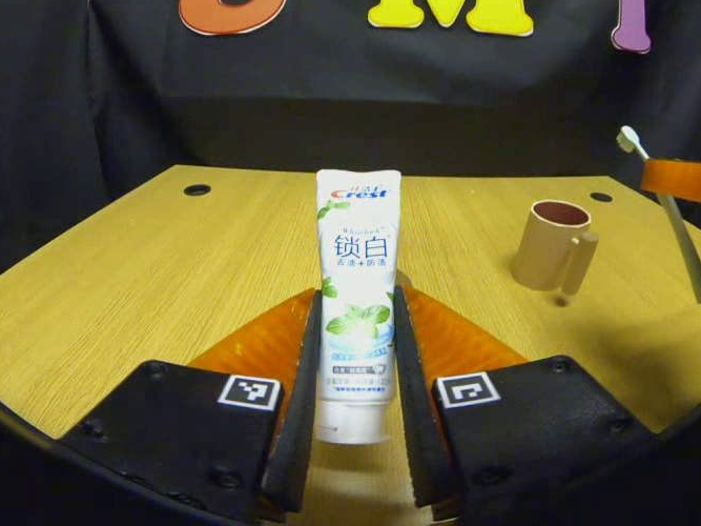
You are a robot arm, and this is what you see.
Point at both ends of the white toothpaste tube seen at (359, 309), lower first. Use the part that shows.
(360, 443) and (358, 169)
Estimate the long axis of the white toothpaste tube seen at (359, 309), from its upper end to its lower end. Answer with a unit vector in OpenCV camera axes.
x=0.00, y=0.99, z=-0.12
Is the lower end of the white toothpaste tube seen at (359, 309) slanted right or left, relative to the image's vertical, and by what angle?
0°
